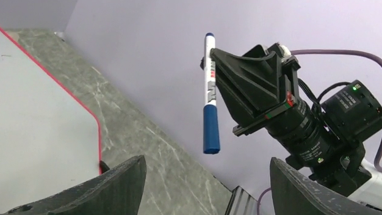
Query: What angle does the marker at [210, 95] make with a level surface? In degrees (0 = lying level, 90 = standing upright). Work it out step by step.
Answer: Ends: upper [207, 33]; lower [212, 154]
Axis, lower to upper (right, down, forward): [0.02, -0.75, 0.66]
Up: [0.58, -0.69, -0.42]
Result: 15 degrees
